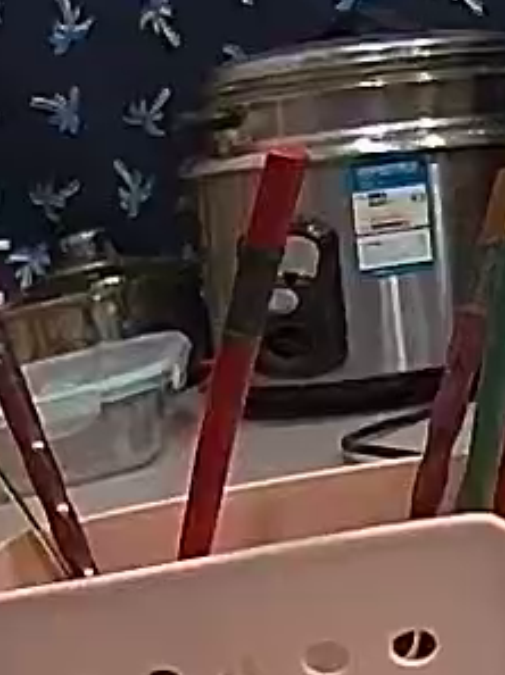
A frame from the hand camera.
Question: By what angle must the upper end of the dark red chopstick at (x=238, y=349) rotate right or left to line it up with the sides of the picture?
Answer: turn it 14 deg left

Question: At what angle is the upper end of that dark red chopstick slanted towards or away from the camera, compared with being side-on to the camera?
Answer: 22 deg towards the camera

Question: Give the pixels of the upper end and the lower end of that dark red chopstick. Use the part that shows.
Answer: (x=293, y=143) and (x=192, y=559)

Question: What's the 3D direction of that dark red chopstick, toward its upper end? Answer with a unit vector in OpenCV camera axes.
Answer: x=0.19, y=-0.92, z=-0.35

